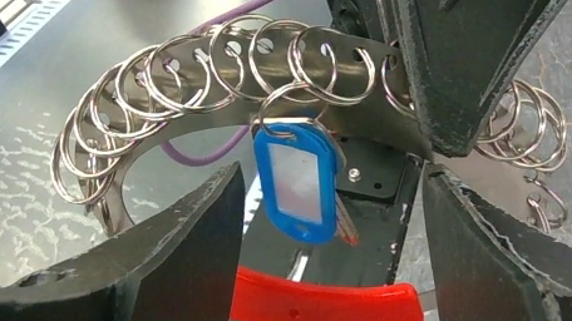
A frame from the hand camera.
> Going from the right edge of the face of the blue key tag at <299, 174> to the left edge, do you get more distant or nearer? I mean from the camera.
More distant.
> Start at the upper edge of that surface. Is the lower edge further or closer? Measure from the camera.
Further.
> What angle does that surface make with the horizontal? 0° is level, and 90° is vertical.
80°.
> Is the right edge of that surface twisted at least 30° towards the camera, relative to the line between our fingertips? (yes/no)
No.
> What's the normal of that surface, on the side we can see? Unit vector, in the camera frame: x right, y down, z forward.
[-0.39, 0.64, -0.67]
